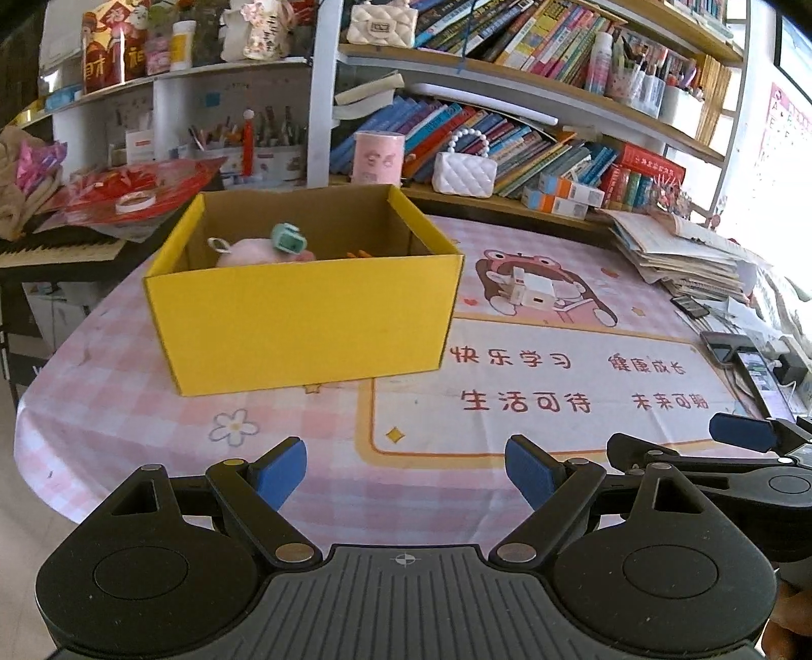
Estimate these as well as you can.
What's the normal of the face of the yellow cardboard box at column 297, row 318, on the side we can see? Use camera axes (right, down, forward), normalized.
[0.29, 0.60, -0.75]
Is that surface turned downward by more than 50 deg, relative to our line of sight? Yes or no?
No.
